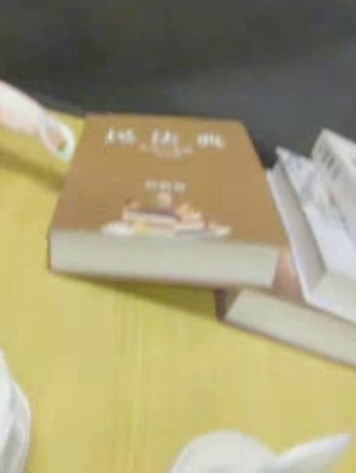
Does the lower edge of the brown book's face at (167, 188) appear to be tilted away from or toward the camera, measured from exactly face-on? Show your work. Normal (right, down, forward): x=0.08, y=-0.85, z=-0.51
Result: toward the camera
